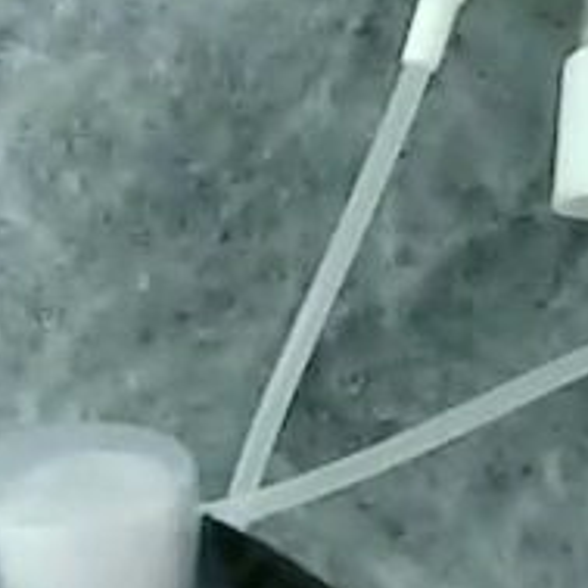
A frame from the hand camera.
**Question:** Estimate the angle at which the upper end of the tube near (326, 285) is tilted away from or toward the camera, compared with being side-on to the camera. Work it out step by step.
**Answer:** Ends: upper (423, 66); lower (233, 494)
Axis, lower to upper (right, down, forward): x=0.40, y=-0.91, z=0.07
Result: 5 deg away

